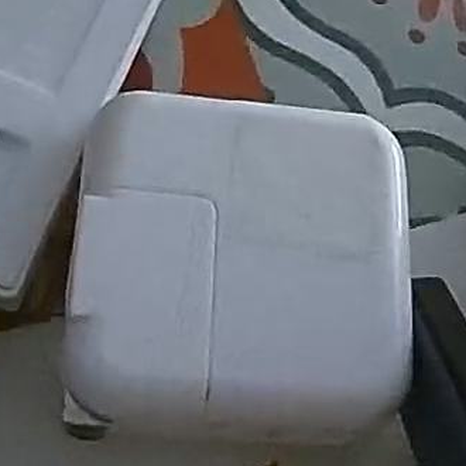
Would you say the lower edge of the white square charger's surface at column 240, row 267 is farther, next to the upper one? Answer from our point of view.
No.
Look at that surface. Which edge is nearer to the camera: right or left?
Left.
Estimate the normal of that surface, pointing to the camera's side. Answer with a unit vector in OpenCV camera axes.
[0.16, -0.33, -0.93]
